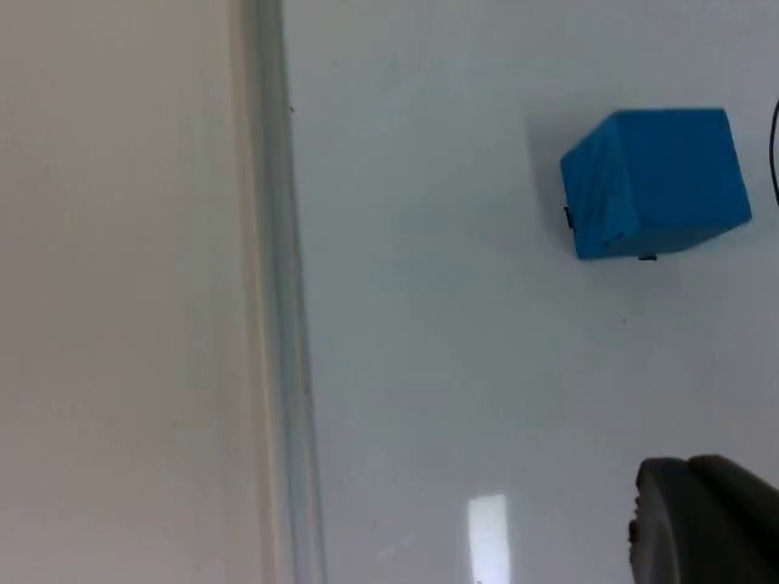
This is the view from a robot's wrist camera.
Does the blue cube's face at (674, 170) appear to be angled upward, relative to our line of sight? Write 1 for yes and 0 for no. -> 1
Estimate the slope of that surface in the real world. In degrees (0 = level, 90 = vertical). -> 6 degrees.
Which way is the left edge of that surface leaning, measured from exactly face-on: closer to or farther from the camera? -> Closer to the camera.
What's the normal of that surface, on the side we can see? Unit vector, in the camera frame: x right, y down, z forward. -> x=0.13, y=-0.24, z=-0.96
